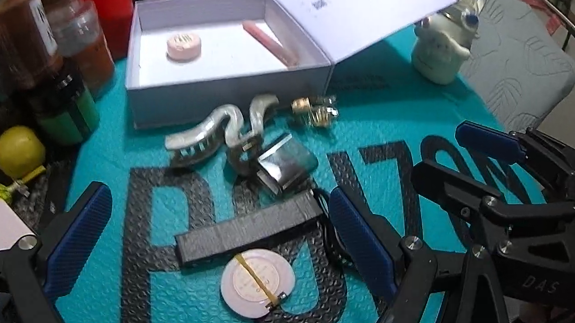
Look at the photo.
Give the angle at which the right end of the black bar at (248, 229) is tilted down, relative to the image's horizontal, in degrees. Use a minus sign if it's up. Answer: -20
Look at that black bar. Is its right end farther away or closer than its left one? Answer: Farther away.
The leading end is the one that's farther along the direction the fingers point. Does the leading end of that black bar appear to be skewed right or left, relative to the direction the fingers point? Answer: Right.
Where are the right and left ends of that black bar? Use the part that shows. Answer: (317, 201) and (176, 252)
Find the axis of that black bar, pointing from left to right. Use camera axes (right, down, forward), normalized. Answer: [0.86, -0.30, 0.41]
